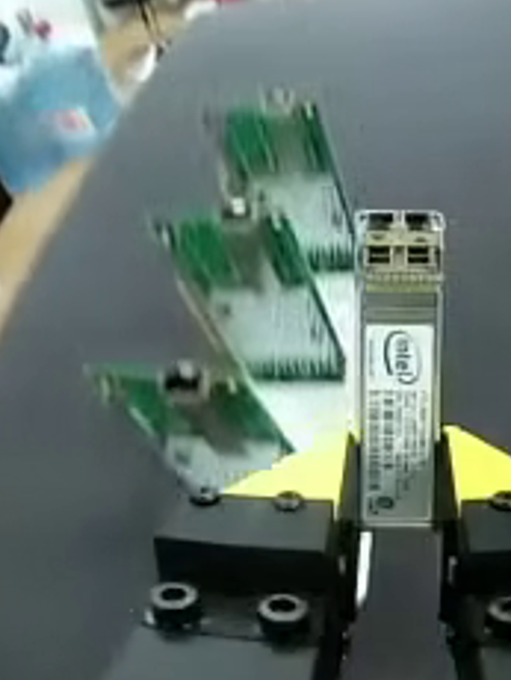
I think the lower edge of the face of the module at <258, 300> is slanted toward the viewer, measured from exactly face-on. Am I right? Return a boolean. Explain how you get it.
Normal (right, down, forward): x=-0.19, y=0.79, z=-0.59
Result: false
